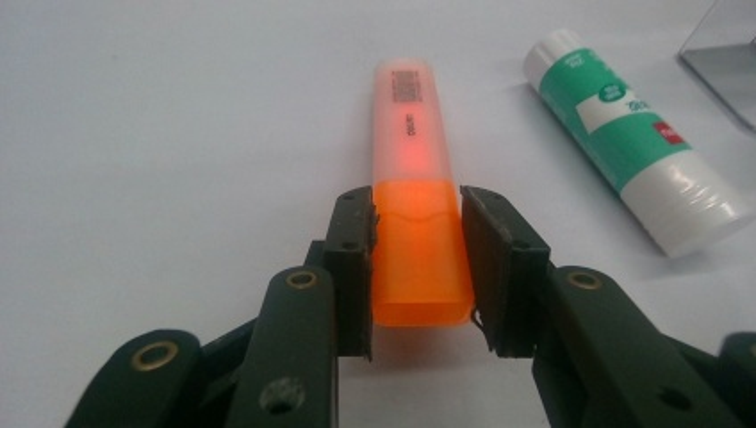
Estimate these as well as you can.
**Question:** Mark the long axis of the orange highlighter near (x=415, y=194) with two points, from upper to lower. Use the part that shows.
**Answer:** (x=404, y=59) and (x=425, y=326)

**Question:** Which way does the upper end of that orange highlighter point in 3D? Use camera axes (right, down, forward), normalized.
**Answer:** x=0.01, y=-0.76, z=0.64

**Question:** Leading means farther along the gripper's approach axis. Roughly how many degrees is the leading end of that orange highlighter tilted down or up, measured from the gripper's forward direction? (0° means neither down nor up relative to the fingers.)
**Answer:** 32° up

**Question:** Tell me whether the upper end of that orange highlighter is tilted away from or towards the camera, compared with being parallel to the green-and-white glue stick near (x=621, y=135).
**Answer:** Away

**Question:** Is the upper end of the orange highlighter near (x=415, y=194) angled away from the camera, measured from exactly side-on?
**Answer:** Yes

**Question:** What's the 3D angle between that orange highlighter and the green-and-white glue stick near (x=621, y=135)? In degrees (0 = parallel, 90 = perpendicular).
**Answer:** 20°

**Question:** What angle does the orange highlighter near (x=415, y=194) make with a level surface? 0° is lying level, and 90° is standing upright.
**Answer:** 7°

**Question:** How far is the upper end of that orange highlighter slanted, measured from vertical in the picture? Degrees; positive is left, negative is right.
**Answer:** 4

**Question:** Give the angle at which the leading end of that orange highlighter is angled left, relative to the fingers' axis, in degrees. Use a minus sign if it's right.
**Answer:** 0

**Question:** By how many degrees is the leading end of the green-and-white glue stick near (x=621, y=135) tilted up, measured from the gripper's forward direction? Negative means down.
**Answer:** 41

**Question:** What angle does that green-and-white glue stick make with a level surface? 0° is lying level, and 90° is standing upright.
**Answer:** 2°

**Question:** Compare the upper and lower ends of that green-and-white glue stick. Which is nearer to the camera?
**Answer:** Lower

